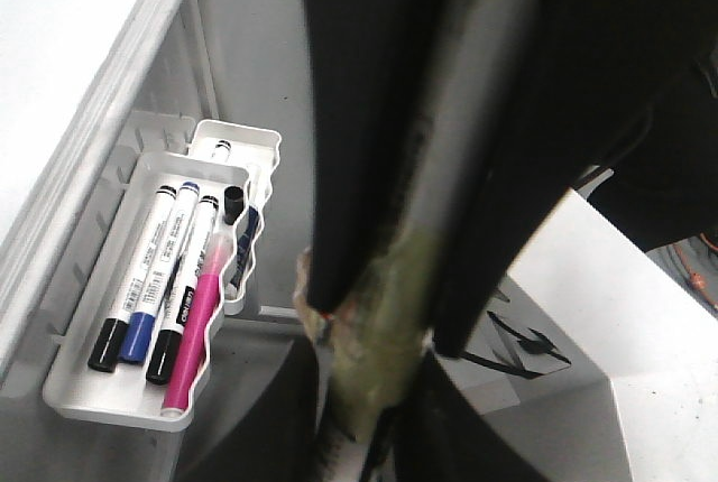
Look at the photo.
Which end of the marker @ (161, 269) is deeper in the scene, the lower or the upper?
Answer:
The upper end.
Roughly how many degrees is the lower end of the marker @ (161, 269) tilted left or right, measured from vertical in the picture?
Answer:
Left by 19°.
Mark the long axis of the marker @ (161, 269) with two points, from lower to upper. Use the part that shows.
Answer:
(128, 362) and (191, 182)
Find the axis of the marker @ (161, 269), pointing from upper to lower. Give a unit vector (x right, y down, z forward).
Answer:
x=-0.09, y=0.82, z=-0.56
